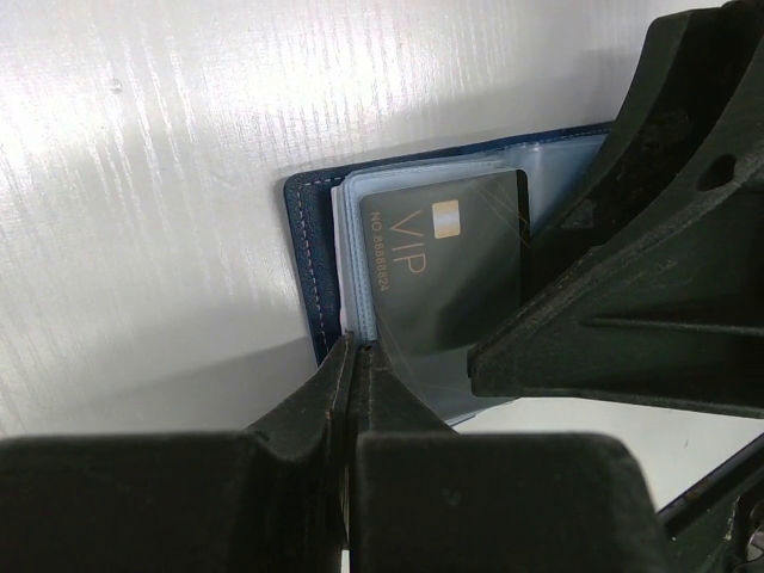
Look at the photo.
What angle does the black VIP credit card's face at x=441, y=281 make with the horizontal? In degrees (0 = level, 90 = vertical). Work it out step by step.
Normal (right, down, forward): [0.32, 0.26, -0.91]
Up: [0.46, 0.20, -0.87]
Result: 9 degrees
